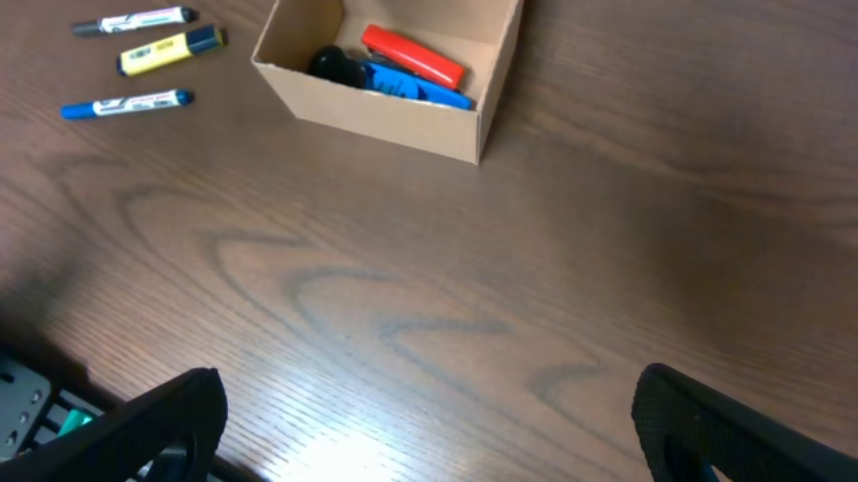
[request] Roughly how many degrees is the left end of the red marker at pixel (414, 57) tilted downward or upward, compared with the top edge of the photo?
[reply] upward by 26 degrees
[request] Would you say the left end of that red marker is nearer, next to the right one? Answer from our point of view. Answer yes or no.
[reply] no
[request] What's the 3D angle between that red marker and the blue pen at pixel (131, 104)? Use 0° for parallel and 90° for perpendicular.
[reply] 34 degrees
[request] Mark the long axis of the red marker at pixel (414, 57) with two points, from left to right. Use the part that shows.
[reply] (364, 33) and (461, 81)
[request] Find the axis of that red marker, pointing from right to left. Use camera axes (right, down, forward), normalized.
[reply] (-0.88, -0.47, 0.07)
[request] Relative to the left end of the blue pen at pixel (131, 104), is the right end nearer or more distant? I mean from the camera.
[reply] nearer
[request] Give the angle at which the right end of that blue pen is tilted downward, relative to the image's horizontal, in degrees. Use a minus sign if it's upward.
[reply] -8
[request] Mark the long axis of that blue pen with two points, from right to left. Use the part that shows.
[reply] (193, 96) and (60, 114)
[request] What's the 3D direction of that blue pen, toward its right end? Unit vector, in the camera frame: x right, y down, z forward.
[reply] (0.99, -0.10, -0.08)
